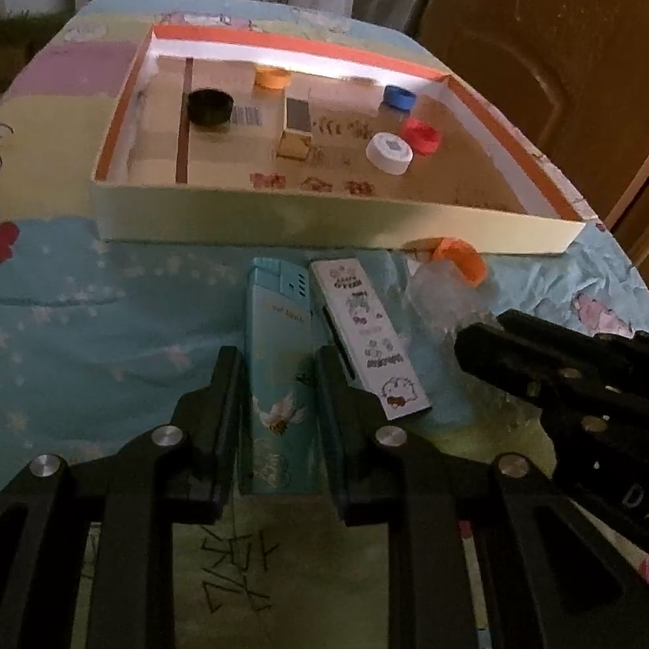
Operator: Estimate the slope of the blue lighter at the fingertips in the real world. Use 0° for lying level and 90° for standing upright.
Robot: 5°
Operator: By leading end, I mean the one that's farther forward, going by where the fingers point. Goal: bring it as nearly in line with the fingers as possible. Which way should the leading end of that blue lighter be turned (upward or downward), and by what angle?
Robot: Turn it 38° down
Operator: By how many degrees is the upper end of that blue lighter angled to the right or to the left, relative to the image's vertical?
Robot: 3° left
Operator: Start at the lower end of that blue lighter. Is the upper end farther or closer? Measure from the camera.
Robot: Farther
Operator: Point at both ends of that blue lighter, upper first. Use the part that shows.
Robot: (x=273, y=256) and (x=287, y=495)
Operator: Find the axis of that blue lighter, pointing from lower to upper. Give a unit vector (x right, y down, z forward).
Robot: (-0.11, -0.89, 0.44)
